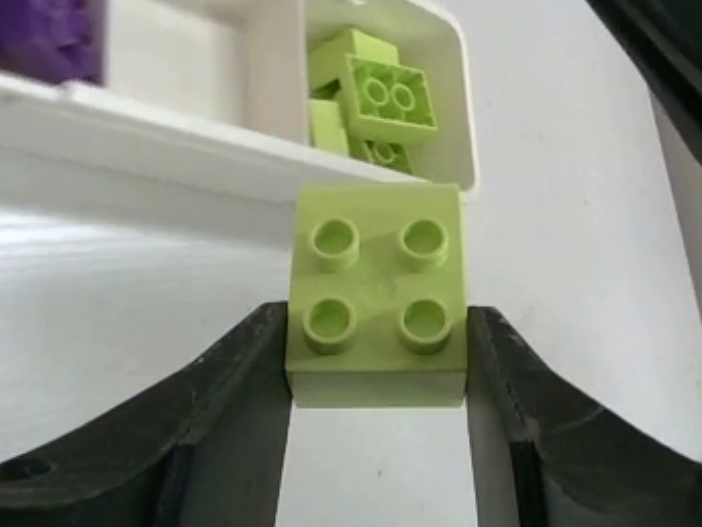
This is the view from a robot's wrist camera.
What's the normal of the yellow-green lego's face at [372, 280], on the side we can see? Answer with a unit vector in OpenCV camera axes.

[0.00, -0.43, -0.90]

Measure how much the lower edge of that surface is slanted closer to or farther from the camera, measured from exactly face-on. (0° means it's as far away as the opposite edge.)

25 deg closer to the camera.

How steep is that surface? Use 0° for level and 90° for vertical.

45 deg.

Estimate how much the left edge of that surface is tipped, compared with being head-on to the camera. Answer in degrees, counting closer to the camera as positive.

1

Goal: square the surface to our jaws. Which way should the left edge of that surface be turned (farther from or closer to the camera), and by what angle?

Turn it 5 deg farther from the camera.

